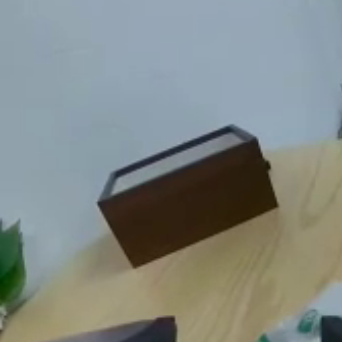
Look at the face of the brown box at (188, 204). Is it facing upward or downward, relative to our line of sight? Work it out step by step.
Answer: Normal (right, down, forward): [0.04, 0.24, -0.97]
Result: down
